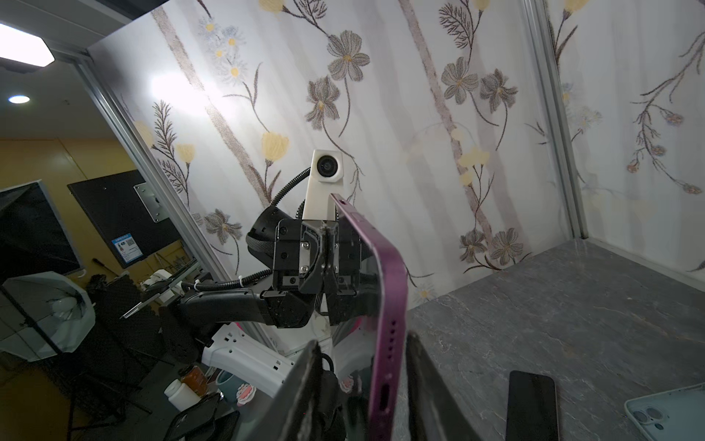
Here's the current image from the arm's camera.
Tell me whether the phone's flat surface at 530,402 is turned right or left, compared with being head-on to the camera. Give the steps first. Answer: Normal (right, down, forward): x=-0.44, y=-0.85, z=-0.28
Result: left
